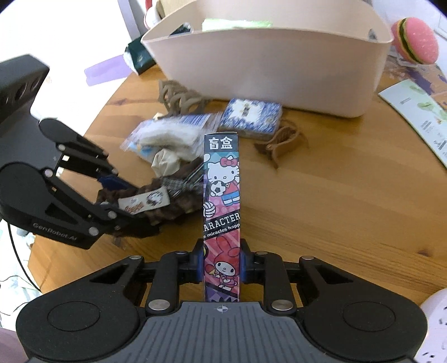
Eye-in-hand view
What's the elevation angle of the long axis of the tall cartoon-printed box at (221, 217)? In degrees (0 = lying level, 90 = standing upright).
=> 15 degrees.
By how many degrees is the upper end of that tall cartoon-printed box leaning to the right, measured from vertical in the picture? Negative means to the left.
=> 0
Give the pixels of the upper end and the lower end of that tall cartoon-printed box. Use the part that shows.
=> (221, 132) and (221, 301)
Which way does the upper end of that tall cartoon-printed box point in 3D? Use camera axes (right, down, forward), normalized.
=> (0.00, -0.98, 0.20)
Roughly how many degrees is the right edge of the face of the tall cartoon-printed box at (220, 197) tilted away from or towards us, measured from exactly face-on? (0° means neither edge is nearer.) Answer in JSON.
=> {"direction": "towards", "degrees": 3}
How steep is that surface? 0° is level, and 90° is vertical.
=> 19 degrees.
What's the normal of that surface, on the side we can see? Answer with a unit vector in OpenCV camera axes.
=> (-0.04, -0.21, -0.98)
